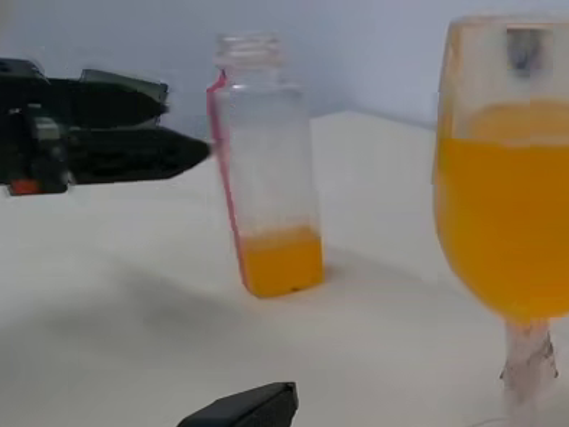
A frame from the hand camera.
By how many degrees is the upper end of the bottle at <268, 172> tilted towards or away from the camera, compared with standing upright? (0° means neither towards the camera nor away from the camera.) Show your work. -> Ends: upper <244, 34>; lower <289, 293>
Axis, lower to upper (right, down, forward): (-0.14, -0.98, -0.14)
Up: (-0.12, -0.93, -0.34)
Result: 12 degrees away from the camera
